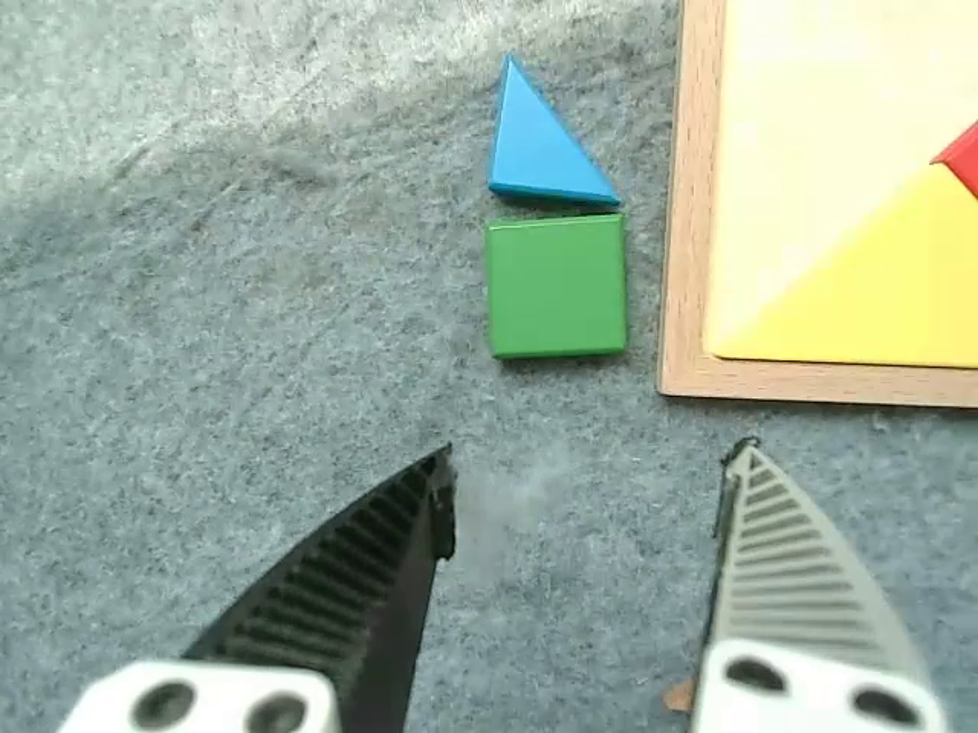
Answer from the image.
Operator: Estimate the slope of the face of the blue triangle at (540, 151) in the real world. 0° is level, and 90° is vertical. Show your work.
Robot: Normal (right, down, forward): [-0.11, 0.07, -0.99]
Up: [-0.10, 0.08, -0.99]
Result: 1 degree
